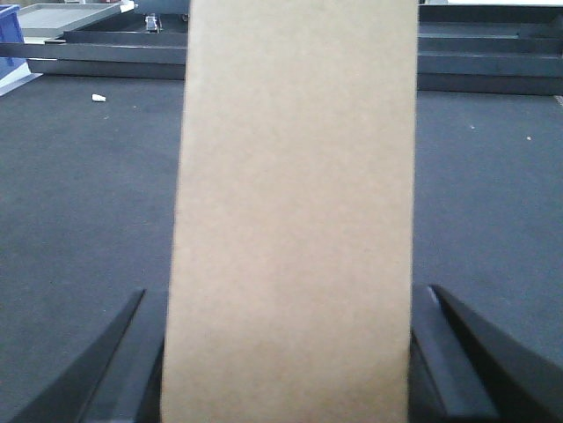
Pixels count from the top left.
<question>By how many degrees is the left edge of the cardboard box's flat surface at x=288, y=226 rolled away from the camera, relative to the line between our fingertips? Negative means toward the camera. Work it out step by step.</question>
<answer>Normal (right, down, forward): x=0.00, y=-0.06, z=-1.00
Line between the fingertips: x=1.00, y=0.02, z=0.02
Result: 1</answer>
